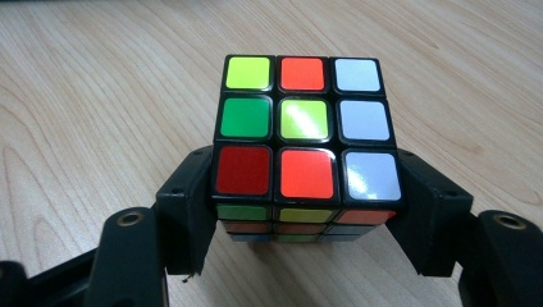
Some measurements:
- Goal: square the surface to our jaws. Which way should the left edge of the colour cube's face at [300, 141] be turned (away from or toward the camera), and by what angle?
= Turn it 1 degree away from the camera.
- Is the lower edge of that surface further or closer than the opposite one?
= Closer.
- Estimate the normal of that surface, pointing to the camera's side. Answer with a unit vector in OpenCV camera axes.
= [0.02, -0.42, -0.91]
